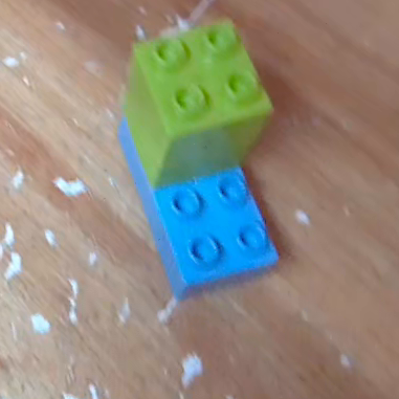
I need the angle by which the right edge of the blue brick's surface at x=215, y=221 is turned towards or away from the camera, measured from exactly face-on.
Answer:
11° away
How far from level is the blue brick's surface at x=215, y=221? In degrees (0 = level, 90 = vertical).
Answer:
2°
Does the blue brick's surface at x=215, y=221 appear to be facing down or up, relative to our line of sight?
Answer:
up
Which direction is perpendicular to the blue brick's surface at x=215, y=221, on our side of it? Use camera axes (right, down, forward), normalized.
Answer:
[0.17, -0.36, -0.92]
